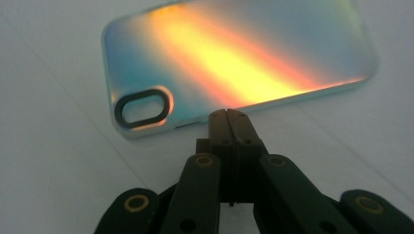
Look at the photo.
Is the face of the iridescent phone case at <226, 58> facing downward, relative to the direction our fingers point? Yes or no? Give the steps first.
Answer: Normal (right, down, forward): [-0.14, -0.18, -0.97]
Fingers: [-0.01, -0.31, 0.95]
Result: no
